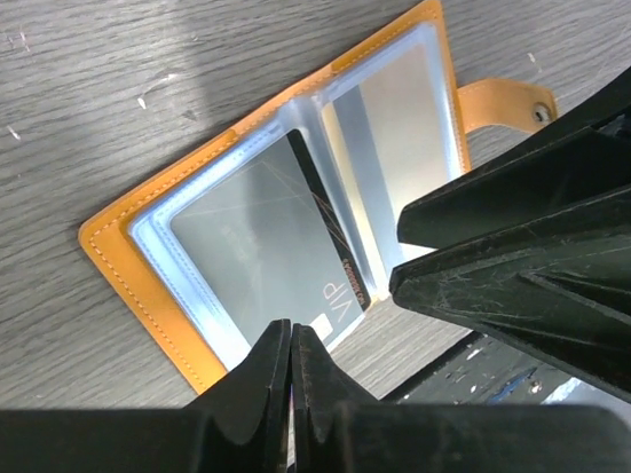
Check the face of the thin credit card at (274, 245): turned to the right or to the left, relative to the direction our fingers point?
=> Right.
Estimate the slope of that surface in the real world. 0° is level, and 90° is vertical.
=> 2 degrees.
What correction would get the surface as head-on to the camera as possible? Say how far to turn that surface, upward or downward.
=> Turn it up by 20 degrees.
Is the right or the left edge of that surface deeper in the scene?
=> Right.
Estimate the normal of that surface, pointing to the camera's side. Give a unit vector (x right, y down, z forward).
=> (0.58, 0.28, -0.76)
